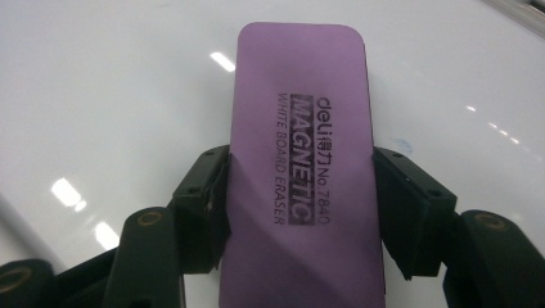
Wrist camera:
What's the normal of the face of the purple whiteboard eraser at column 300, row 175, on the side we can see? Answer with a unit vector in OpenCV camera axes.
[0.01, -0.24, -0.97]
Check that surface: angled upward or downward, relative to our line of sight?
Upward.
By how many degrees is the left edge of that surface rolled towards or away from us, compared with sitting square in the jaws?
0°.
